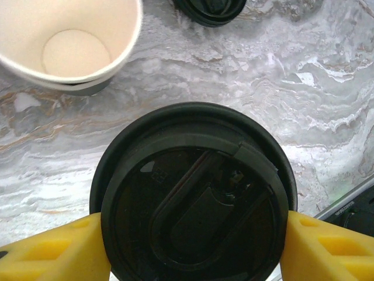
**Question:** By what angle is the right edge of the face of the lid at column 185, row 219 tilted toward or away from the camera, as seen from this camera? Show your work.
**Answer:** Normal (right, down, forward): (-0.06, 0.15, -0.99)
Result: toward by 4 deg

